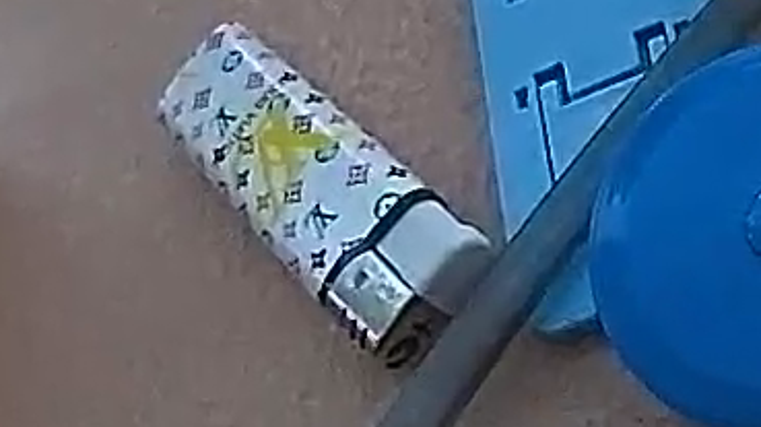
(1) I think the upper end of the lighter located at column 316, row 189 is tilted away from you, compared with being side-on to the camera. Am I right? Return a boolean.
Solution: True
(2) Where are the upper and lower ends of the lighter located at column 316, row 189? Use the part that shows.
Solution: column 186, row 57 and column 449, row 321
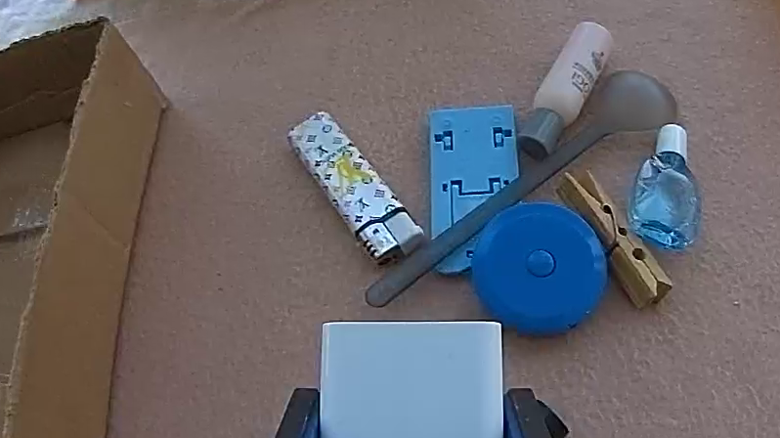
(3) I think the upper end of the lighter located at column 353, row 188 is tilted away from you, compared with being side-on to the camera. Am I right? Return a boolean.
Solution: True
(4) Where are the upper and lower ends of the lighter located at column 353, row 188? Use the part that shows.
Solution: column 303, row 119 and column 402, row 256
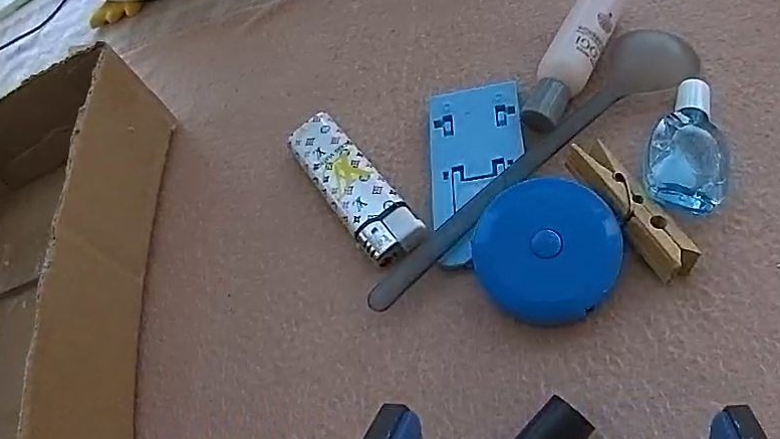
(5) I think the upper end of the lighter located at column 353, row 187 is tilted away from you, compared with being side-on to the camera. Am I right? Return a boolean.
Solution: True
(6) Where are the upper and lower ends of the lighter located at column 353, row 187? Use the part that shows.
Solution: column 305, row 121 and column 402, row 253
